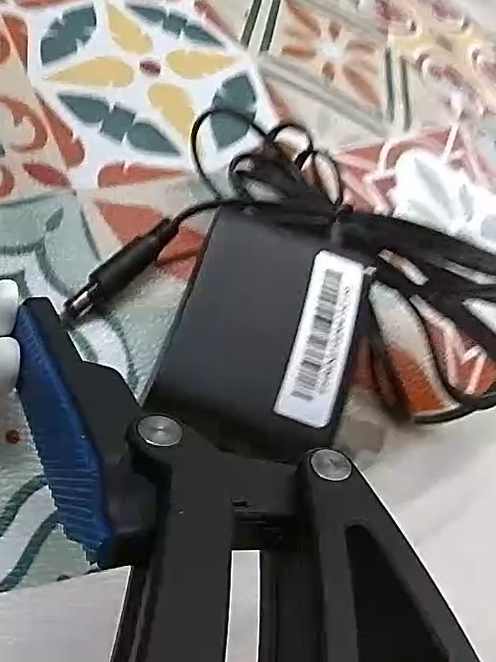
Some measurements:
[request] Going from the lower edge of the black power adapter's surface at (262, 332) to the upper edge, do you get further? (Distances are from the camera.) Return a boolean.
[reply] True
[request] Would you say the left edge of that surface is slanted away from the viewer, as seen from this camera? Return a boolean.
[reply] False
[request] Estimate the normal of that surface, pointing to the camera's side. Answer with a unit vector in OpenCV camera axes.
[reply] (0.25, -0.37, -0.89)
